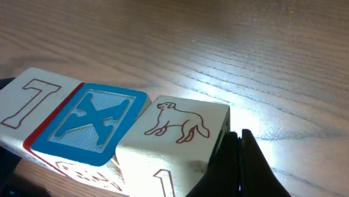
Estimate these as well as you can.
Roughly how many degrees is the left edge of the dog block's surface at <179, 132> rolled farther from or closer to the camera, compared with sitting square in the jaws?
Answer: 0 degrees.
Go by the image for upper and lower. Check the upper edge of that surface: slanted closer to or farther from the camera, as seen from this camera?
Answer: Farther.
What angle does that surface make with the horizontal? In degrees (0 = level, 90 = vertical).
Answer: 72 degrees.
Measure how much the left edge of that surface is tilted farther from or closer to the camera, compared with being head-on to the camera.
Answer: Farther by 10 degrees.
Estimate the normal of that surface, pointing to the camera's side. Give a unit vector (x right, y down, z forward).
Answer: [-0.12, -0.80, -0.59]
